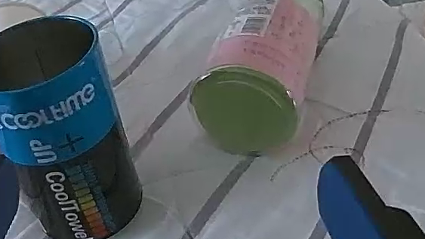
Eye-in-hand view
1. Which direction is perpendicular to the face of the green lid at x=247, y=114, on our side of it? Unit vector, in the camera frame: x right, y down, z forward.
(-0.25, 0.65, -0.71)
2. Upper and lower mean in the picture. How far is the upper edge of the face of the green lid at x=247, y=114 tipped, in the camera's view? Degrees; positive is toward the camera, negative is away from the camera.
41
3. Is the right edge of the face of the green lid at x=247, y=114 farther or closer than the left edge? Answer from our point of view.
Closer.
